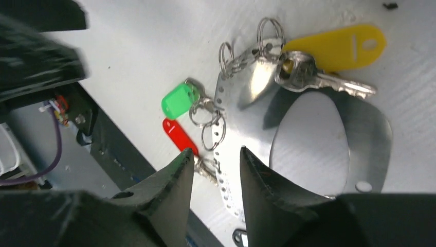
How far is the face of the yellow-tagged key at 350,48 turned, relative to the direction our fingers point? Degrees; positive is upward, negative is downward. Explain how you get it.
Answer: Normal (right, down, forward): [-0.49, 0.46, -0.74]
Fingers: [0.00, -0.77, 0.64]
Result: 18
